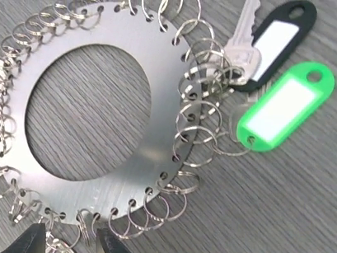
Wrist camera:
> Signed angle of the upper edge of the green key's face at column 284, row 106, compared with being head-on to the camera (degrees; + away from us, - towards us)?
21
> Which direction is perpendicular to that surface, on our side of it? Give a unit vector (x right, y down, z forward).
[-0.17, -0.32, -0.93]
